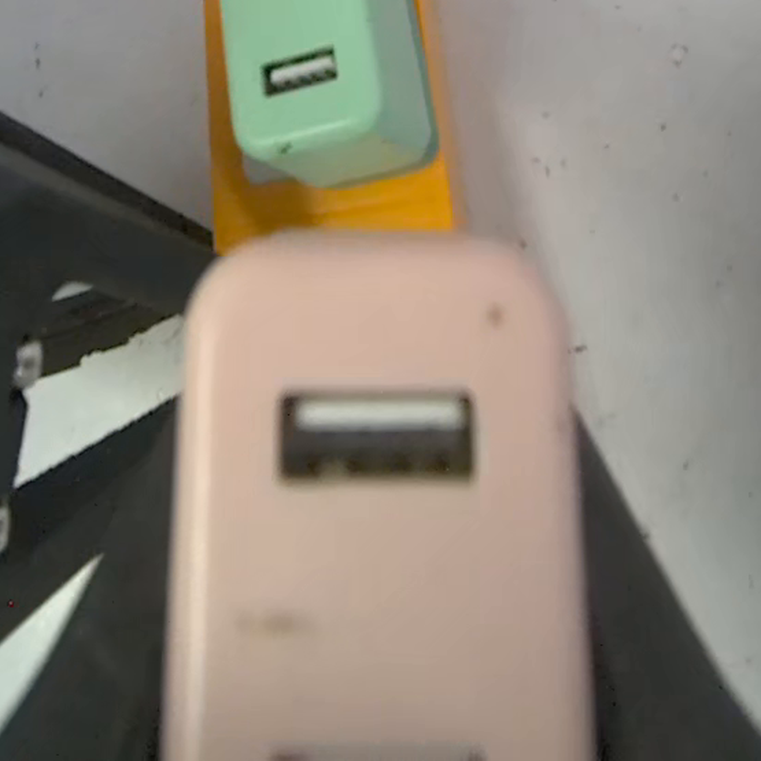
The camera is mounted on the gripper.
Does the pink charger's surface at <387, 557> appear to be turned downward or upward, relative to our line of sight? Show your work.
Normal (right, down, forward): [-0.01, 0.12, -0.99]
Result: down
